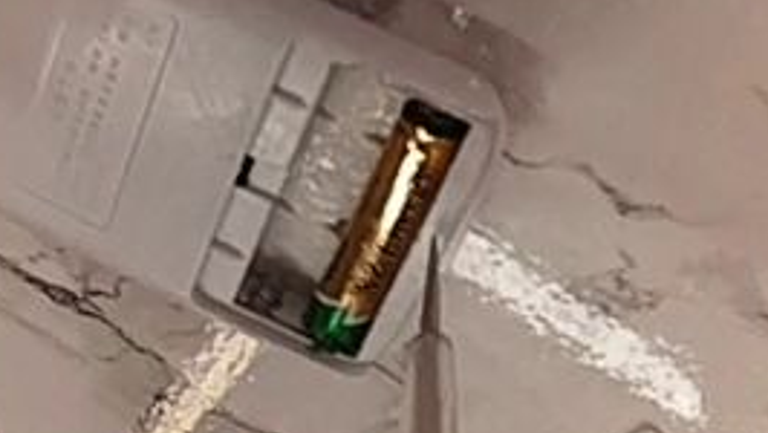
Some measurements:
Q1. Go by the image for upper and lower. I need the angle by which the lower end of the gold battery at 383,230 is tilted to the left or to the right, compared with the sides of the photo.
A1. 26 degrees left

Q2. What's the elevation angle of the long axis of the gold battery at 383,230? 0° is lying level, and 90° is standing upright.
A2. 1 degree

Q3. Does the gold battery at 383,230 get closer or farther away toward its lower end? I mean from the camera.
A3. Farther away

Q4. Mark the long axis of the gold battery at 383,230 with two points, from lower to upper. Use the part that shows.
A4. 324,349 and 441,111

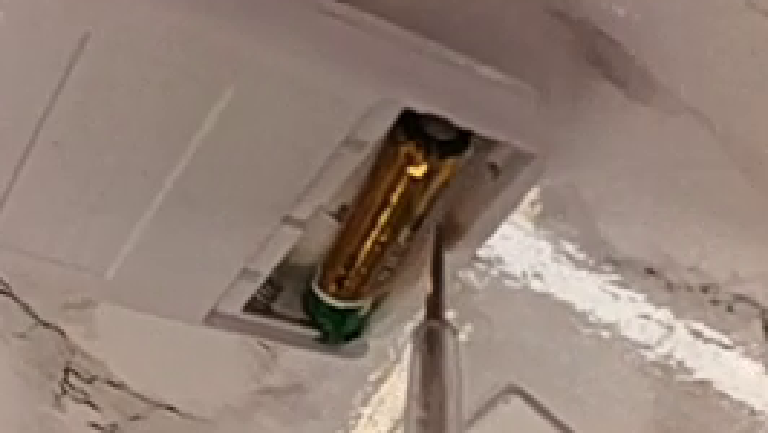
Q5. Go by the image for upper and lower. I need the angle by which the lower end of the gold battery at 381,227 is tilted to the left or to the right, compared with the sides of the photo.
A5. 29 degrees left

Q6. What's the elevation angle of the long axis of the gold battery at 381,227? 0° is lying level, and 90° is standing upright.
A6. 11 degrees

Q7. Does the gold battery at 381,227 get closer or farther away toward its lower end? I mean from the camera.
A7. Farther away

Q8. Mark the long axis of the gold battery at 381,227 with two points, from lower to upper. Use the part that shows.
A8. 320,335 and 442,119

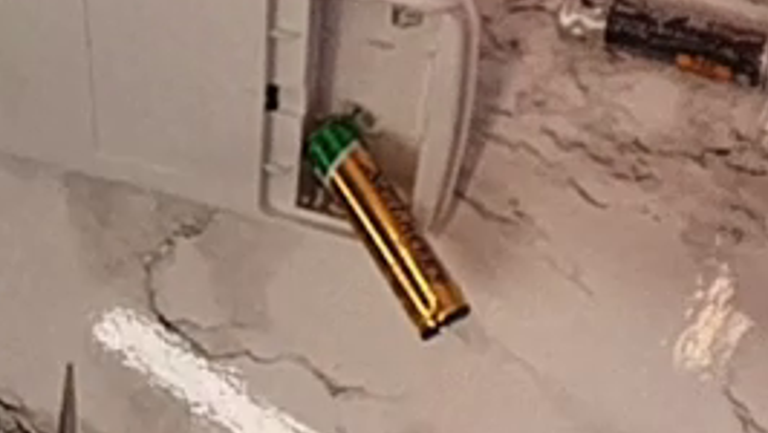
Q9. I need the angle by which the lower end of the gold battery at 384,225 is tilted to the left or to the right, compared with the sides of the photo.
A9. 33 degrees right

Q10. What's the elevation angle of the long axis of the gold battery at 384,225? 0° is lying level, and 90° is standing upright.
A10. 10 degrees

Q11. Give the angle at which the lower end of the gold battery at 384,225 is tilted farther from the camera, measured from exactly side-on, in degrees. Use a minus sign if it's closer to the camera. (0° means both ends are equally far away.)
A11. -2

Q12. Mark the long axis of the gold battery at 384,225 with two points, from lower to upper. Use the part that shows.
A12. 447,325 and 319,127

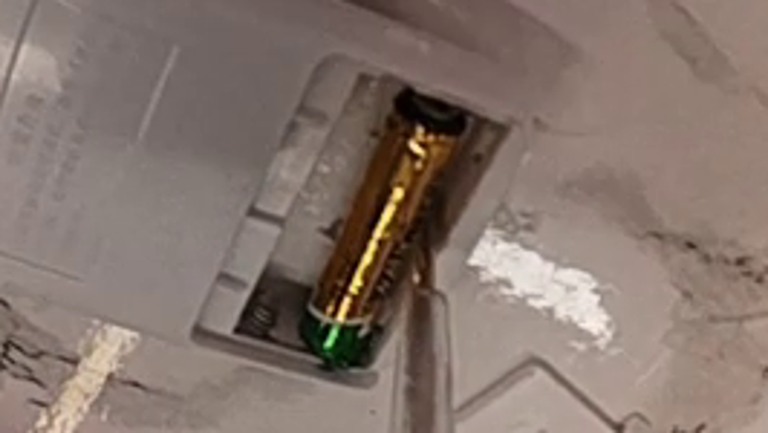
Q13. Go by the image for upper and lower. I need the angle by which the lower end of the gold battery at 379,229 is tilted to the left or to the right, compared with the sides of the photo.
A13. 24 degrees left

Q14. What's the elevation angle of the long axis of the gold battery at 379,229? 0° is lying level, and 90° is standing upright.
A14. 4 degrees

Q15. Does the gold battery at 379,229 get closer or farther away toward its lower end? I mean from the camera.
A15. Farther away

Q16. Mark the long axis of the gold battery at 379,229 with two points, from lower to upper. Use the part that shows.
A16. 320,358 and 437,100

